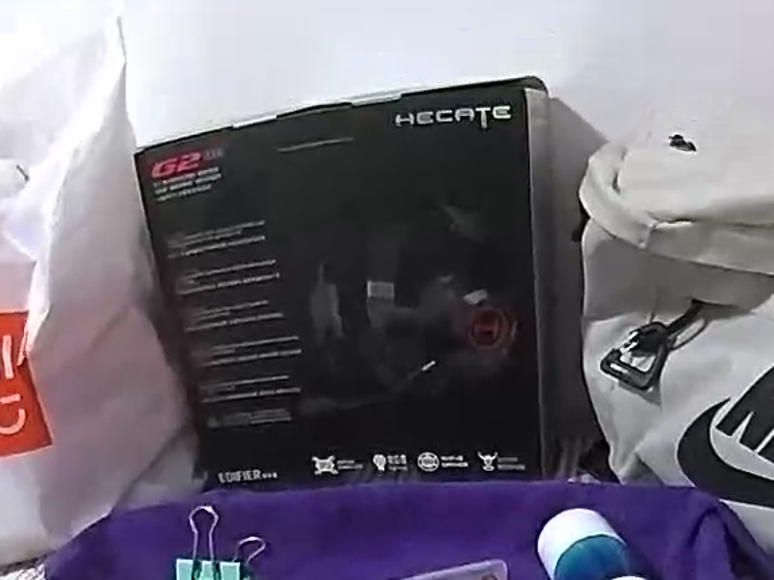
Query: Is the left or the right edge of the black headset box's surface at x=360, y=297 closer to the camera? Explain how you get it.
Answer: Normal (right, down, forward): x=-0.26, y=0.23, z=-0.94
Result: right
